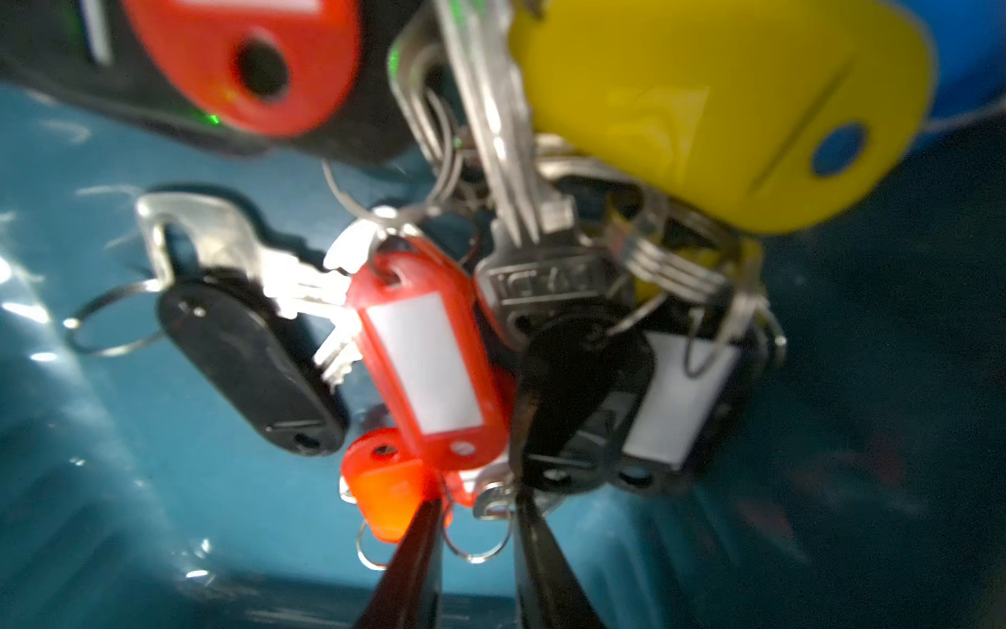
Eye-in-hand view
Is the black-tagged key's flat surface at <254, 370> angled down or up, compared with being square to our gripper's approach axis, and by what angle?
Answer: down by 7 degrees
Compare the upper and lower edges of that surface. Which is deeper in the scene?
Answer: lower
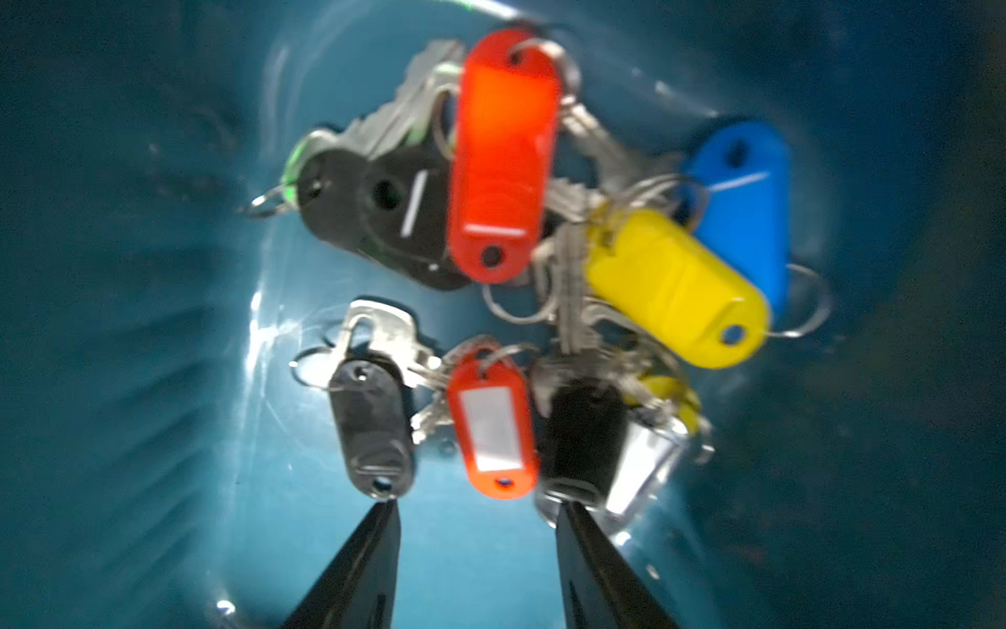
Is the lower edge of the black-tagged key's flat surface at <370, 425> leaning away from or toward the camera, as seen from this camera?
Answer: away
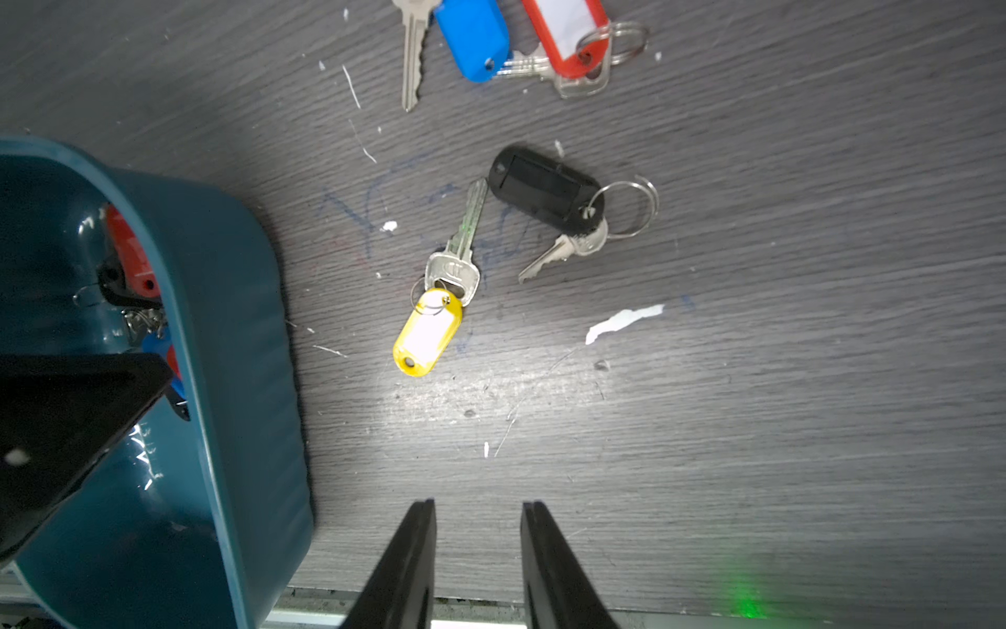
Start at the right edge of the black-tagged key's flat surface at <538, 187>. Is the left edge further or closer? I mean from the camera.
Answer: further
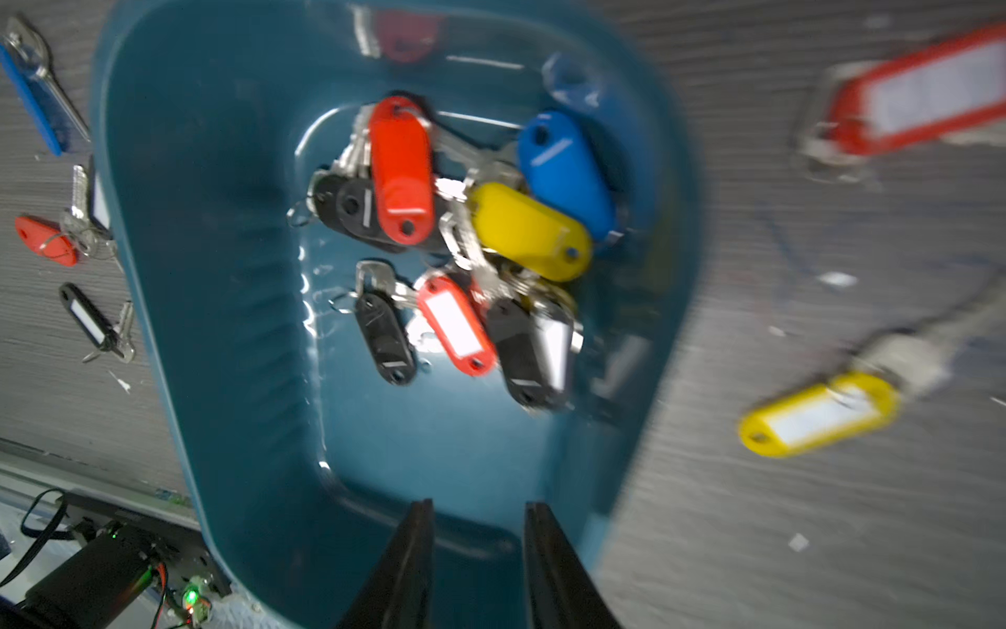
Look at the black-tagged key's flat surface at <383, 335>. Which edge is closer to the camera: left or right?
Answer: right
